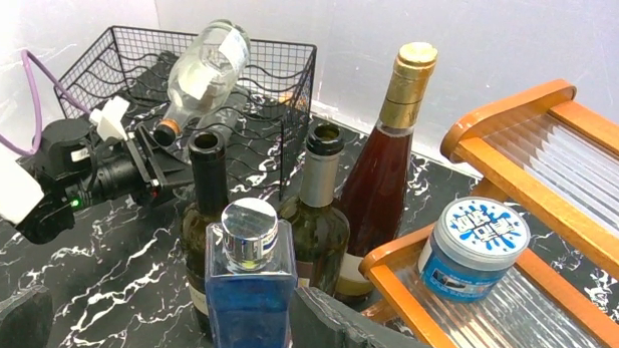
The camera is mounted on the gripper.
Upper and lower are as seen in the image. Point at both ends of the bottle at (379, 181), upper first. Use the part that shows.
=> (418, 42) and (344, 302)
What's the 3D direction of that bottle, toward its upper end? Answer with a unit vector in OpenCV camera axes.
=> x=0.10, y=-0.81, z=-0.58
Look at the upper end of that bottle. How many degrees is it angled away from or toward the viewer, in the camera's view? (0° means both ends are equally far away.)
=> toward by 38°
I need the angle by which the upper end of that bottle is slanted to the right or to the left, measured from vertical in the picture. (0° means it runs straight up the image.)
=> right by 16°
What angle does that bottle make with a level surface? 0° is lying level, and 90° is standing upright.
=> 82°
